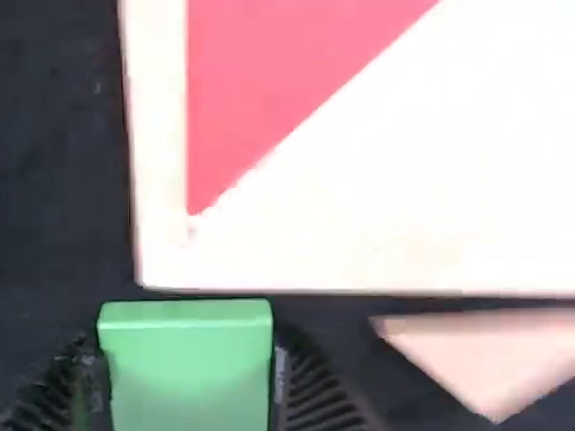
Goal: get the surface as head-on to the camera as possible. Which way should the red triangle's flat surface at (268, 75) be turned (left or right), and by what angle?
Turn it left by 7°
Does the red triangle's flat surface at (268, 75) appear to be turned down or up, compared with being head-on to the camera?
Down
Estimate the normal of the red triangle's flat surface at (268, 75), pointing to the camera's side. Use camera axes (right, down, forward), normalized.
x=0.15, y=0.40, z=-0.90
